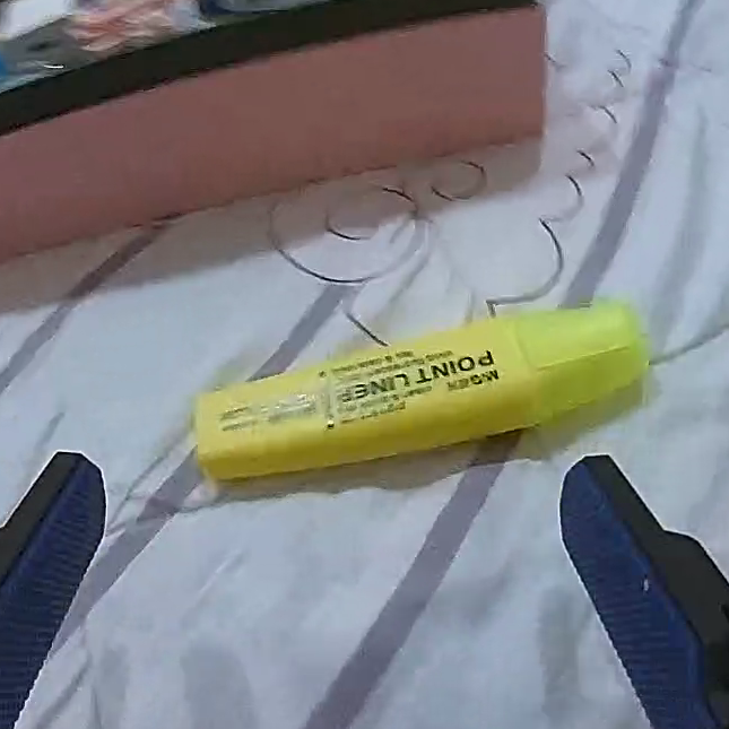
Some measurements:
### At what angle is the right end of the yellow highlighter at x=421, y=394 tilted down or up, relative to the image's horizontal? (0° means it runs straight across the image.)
13° up

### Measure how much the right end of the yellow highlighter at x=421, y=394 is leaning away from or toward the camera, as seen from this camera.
0°

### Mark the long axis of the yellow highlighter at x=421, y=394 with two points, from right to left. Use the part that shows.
x=644, y=336 and x=195, y=443

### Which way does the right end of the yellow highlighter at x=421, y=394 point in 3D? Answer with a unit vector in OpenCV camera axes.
[0.97, -0.23, -0.07]

